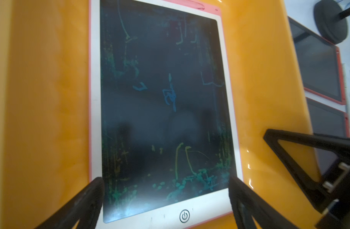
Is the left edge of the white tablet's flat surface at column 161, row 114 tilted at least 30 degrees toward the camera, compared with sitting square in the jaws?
no
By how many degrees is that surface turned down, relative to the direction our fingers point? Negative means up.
-33
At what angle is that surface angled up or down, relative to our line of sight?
5 degrees up
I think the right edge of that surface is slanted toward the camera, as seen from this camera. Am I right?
no
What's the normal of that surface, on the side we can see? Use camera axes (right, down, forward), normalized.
(0.36, -0.09, -0.93)
